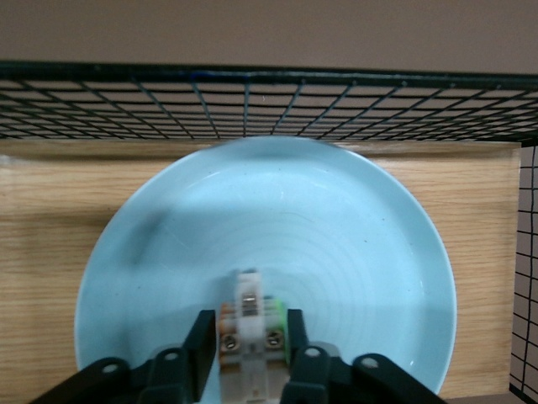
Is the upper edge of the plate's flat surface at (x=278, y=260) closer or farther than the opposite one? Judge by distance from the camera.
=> Closer.
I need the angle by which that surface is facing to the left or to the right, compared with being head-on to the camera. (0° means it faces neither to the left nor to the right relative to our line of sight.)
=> Right by 7 degrees.
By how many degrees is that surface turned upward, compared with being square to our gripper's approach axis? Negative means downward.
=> 0
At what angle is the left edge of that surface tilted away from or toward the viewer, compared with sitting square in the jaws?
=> Toward by 5 degrees.
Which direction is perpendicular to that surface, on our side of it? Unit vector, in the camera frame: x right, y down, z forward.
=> x=0.08, y=0.08, z=-0.99
